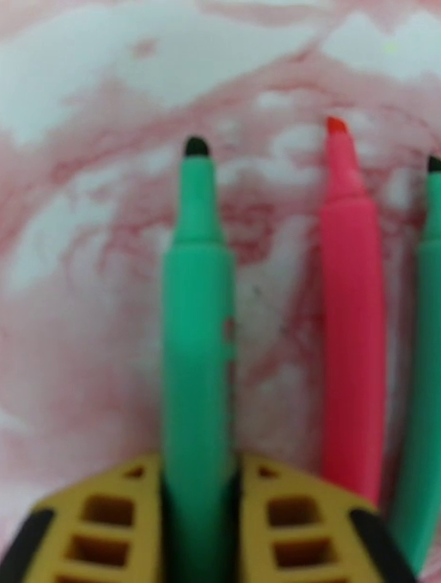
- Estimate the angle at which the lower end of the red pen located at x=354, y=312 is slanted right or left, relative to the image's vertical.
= 2° right
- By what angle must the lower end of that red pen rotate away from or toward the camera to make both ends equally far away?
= Turn it 3° away from the camera
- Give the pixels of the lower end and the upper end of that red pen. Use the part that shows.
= x=347, y=506 and x=335, y=116
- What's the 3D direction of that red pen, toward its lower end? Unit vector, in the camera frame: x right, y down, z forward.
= [0.01, 0.99, -0.11]
